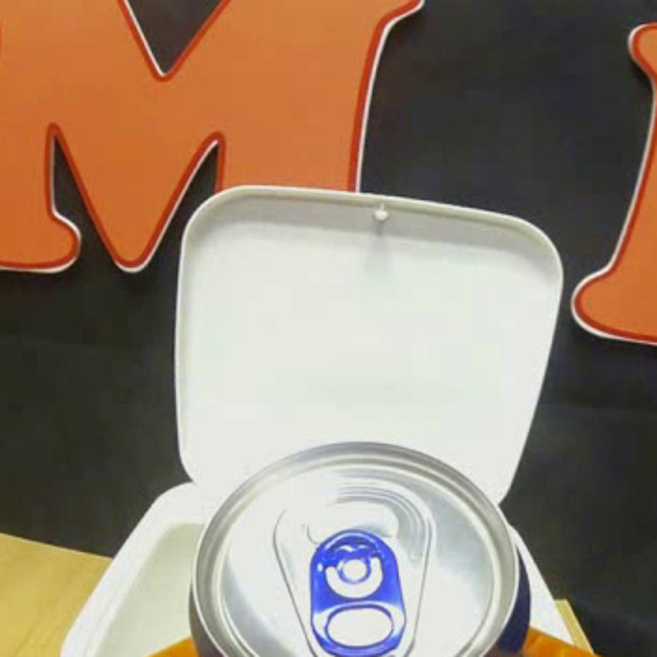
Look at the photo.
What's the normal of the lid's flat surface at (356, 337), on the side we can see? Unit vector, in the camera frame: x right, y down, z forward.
x=-0.08, y=0.29, z=-0.95
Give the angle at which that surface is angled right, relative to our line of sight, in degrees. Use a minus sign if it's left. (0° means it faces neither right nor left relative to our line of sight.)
-2
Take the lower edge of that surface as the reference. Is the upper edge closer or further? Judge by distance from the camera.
Closer.
